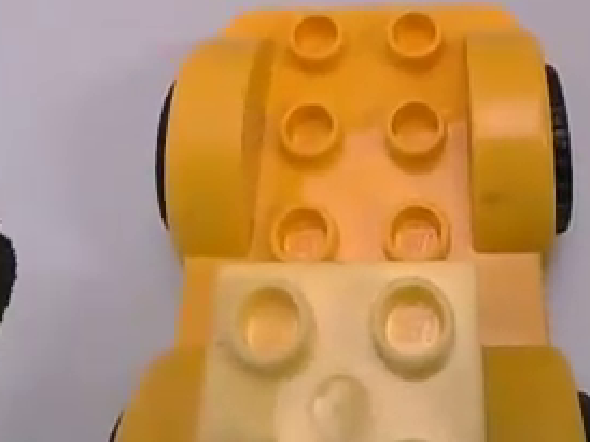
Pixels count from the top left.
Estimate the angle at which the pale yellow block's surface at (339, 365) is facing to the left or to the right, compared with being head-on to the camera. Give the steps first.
Normal (right, down, forward): x=-0.17, y=-0.35, z=-0.92
Result: left by 7°

